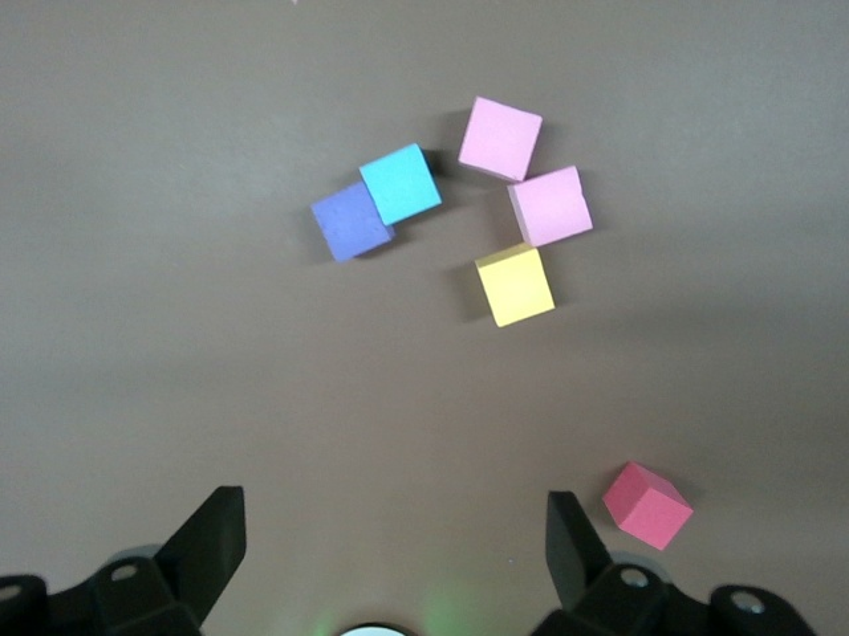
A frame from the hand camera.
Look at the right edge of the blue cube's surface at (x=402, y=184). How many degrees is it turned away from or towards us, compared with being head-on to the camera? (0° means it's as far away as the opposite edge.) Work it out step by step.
Normal (right, down, forward): [-0.04, 0.24, -0.97]
Result: 5 deg towards us

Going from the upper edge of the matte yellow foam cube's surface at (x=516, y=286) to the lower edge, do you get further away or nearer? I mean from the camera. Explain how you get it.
Normal (right, down, forward): [-0.04, 0.22, -0.98]
Result: further away

